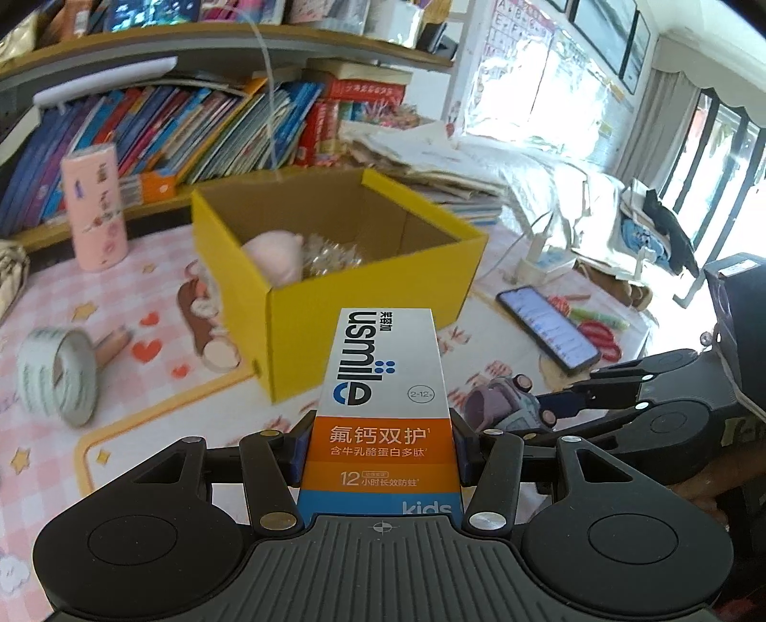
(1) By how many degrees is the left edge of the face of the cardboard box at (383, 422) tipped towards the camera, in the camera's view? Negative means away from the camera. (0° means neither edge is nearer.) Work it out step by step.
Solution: Normal (right, down, forward): x=0.00, y=-0.83, z=-0.56
Result: 0
